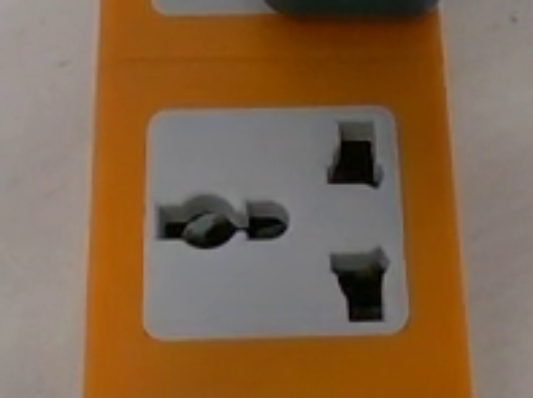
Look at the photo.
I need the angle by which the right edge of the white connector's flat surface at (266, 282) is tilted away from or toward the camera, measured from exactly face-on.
Toward the camera by 3 degrees

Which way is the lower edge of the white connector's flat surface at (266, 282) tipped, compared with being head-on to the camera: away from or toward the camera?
Toward the camera

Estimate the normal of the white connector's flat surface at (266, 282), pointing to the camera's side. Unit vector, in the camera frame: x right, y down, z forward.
(-0.04, -0.49, -0.87)

